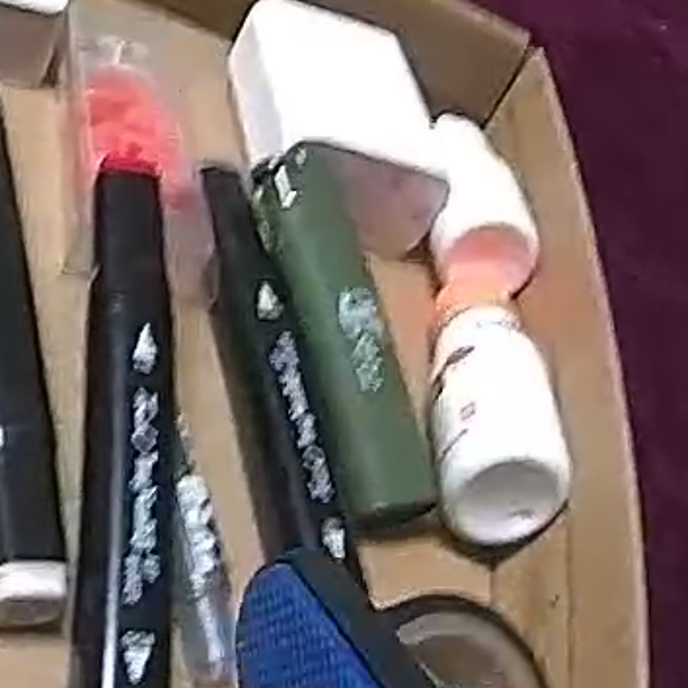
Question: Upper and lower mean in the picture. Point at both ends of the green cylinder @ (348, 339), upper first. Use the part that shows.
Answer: (284, 152) and (402, 529)

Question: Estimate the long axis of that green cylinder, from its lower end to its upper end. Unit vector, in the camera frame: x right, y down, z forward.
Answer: [-0.30, -0.89, 0.35]

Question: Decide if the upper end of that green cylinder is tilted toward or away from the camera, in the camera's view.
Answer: away from the camera

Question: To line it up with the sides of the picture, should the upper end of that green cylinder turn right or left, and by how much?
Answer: turn it right by 17 degrees

